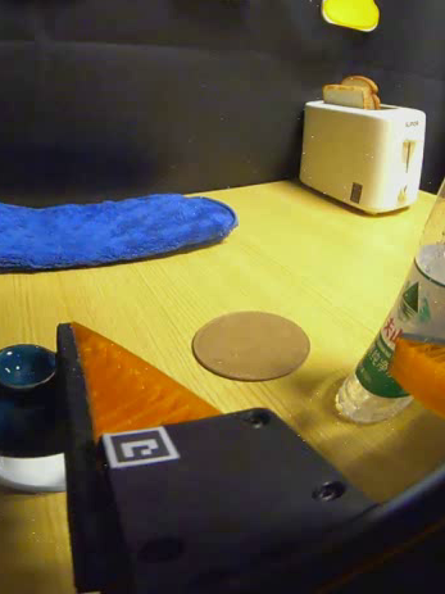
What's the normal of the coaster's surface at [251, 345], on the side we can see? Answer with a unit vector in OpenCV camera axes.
x=0.11, y=-0.82, z=-0.56
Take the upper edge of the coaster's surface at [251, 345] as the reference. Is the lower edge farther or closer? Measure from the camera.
Closer
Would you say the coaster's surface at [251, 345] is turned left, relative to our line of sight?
No
